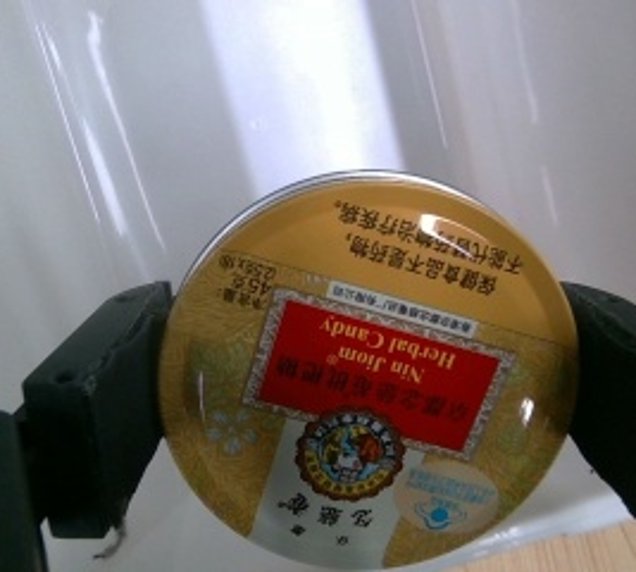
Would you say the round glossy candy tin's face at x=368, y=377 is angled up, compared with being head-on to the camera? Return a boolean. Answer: false
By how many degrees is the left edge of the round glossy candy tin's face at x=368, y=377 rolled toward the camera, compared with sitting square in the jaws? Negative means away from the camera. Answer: 1
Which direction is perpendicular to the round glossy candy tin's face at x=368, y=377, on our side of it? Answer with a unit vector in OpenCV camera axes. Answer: (0.02, 0.21, -0.98)
